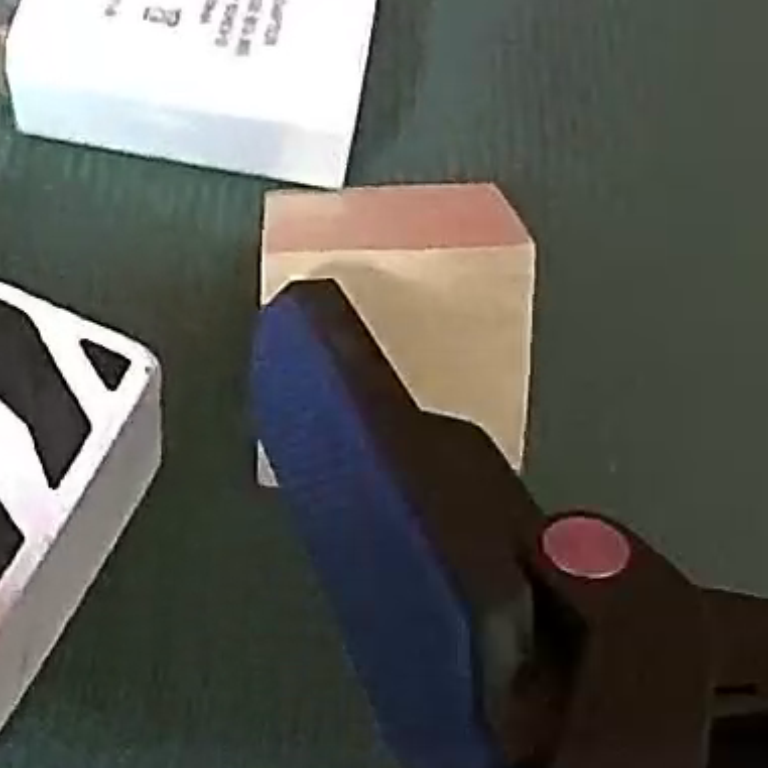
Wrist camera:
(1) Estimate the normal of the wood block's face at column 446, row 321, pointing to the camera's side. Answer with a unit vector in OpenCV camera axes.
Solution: (0.10, 0.35, -0.93)
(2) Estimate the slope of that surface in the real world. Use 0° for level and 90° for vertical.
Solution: 43 degrees
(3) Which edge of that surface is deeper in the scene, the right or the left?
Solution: the right edge
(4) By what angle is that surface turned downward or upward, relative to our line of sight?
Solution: downward by 18 degrees
